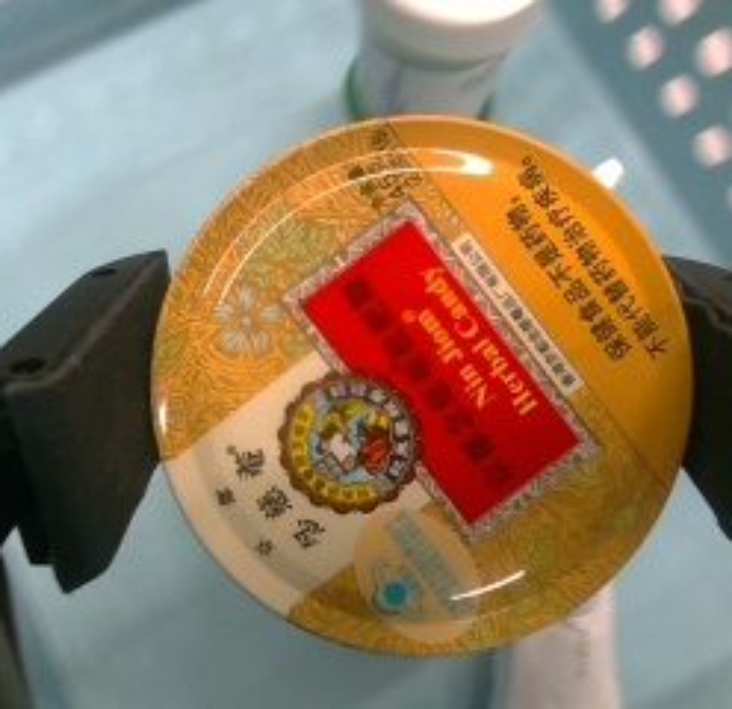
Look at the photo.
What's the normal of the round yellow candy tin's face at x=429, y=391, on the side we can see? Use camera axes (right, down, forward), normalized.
x=-0.02, y=0.03, z=-1.00
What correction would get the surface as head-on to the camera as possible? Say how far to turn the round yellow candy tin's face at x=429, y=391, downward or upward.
Turn it up by 5 degrees
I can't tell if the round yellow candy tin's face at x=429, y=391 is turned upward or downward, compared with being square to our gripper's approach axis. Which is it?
Up
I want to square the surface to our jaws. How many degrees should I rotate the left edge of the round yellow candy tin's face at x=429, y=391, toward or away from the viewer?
Turn it toward the viewer by 1 degree
